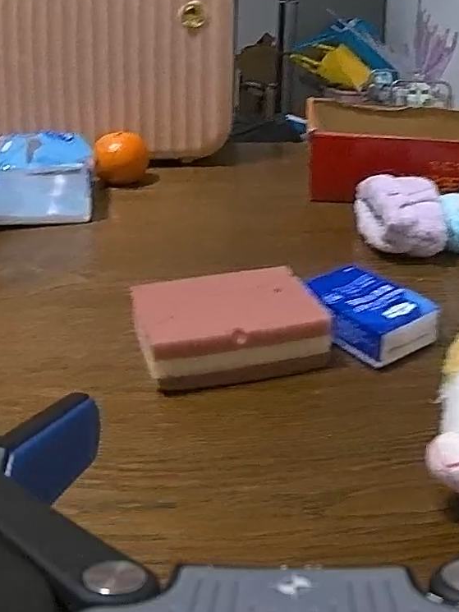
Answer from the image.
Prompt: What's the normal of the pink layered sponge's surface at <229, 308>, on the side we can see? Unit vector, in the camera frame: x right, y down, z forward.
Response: x=0.00, y=-0.87, z=-0.48

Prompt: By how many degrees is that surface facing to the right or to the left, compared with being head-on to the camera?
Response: 0 degrees

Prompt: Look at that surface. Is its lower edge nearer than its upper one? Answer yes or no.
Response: yes

